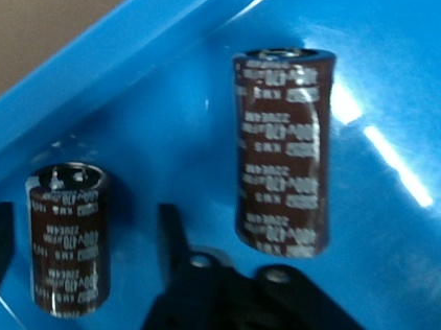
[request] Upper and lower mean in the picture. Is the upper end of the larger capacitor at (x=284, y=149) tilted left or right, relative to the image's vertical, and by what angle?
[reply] 2° left
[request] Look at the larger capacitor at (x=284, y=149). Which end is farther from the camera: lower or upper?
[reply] lower
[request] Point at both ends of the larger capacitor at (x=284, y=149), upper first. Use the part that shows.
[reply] (x=280, y=49) and (x=288, y=258)
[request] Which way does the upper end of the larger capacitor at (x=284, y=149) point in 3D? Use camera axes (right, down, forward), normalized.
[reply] x=-0.04, y=-0.93, z=-0.37
